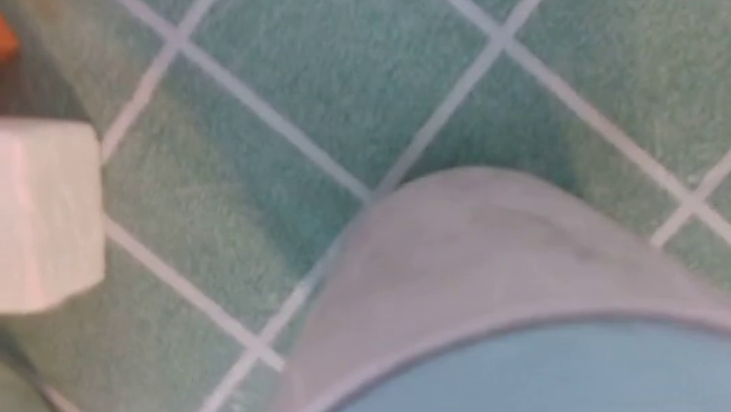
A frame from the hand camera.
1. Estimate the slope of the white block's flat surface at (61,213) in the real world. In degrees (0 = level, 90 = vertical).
88 degrees
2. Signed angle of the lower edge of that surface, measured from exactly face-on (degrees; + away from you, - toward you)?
6
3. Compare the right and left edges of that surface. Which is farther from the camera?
Right
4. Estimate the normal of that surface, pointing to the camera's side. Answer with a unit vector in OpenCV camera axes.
(0.98, 0.06, -0.18)
